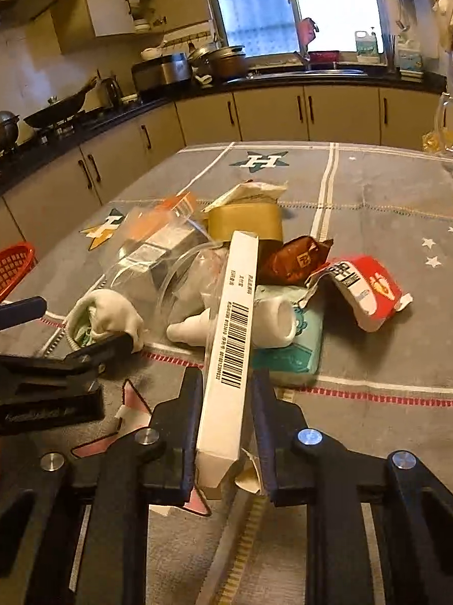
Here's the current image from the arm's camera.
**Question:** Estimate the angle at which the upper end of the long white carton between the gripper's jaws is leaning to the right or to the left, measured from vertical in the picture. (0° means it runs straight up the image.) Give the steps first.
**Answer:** Ends: upper [245, 232]; lower [213, 488]
Result: 7° to the right

